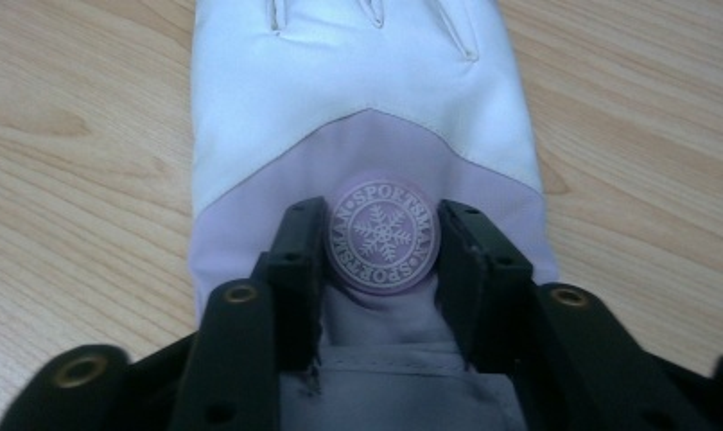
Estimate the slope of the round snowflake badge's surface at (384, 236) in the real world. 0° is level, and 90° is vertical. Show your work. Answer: Normal (right, down, forward): [0.10, -0.15, -0.98]
Up: [0.09, -0.40, -0.91]
Result: 15°.
